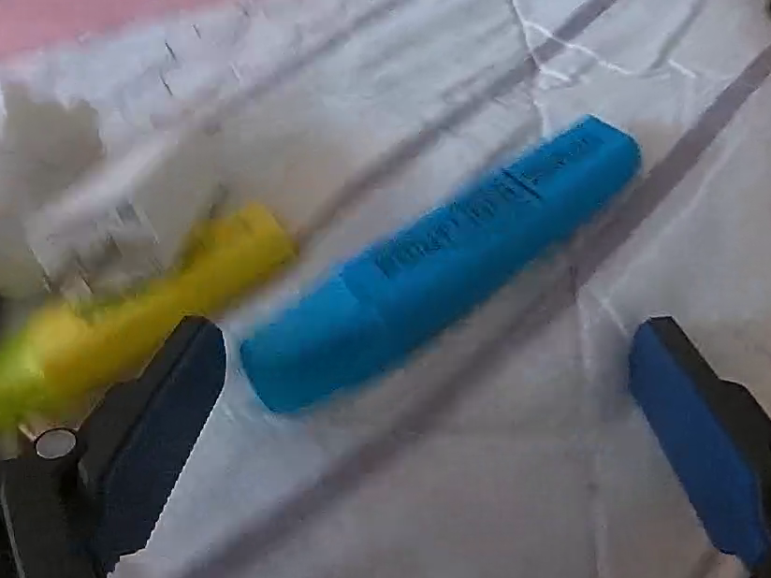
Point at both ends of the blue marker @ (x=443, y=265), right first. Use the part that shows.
(x=628, y=131) and (x=253, y=391)
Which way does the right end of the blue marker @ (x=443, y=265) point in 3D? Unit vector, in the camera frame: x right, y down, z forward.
[0.82, -0.55, 0.15]
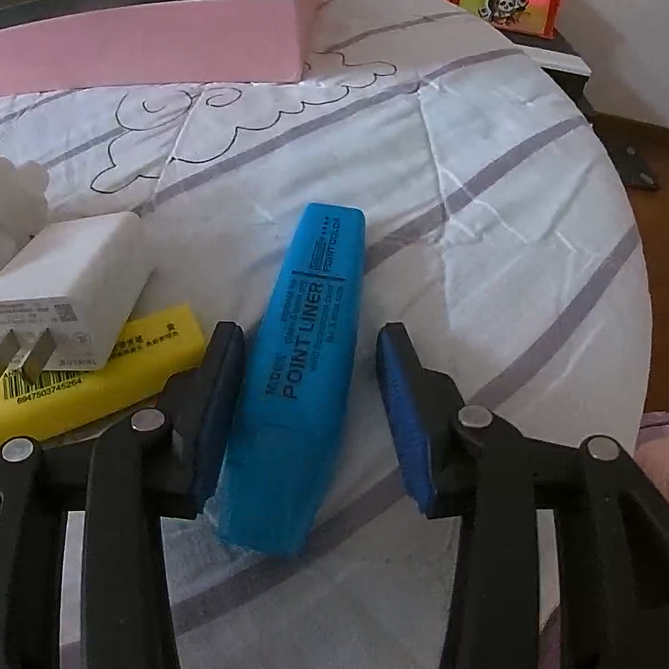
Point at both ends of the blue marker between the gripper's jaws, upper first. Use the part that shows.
(x=338, y=205) and (x=253, y=550)
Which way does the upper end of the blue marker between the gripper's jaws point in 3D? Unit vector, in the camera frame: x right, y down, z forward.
[0.17, -0.85, 0.49]
